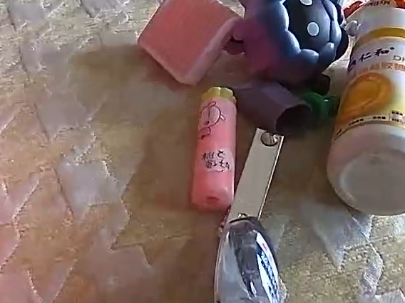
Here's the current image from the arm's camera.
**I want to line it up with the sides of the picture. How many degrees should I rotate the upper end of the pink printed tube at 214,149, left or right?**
Turn it left by 4°

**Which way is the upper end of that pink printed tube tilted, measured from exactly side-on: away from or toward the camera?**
Away from the camera

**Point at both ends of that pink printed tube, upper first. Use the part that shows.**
219,88 and 210,211

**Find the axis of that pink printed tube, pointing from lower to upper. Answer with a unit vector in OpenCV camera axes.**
[0.07, -0.79, 0.61]

